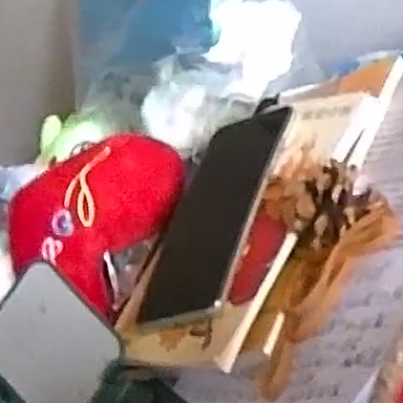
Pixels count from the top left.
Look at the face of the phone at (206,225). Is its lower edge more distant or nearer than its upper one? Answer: nearer
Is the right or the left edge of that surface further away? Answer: the left edge
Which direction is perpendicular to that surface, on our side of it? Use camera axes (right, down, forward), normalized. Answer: [-0.59, -0.65, -0.47]
